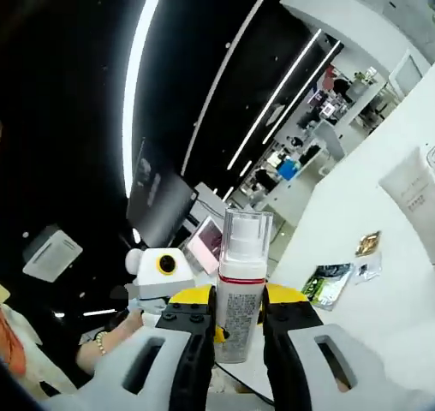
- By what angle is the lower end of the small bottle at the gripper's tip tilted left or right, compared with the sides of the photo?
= 5 degrees left
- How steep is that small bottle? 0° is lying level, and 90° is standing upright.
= 38 degrees
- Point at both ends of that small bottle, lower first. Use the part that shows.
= (x=234, y=363) and (x=247, y=210)
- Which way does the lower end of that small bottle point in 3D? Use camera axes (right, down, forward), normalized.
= (-0.06, 1.00, 0.05)
